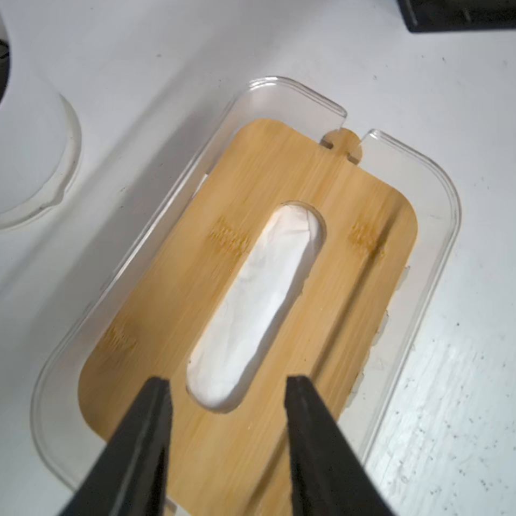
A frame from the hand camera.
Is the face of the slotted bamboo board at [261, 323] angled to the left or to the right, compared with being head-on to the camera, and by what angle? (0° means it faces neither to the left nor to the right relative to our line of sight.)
9° right
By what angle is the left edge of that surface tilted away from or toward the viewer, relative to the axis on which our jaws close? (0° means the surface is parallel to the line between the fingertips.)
4° toward
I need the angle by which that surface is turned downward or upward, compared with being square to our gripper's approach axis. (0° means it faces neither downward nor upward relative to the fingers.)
43° up
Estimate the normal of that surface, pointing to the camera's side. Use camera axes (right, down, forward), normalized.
(0.15, -0.10, -0.98)
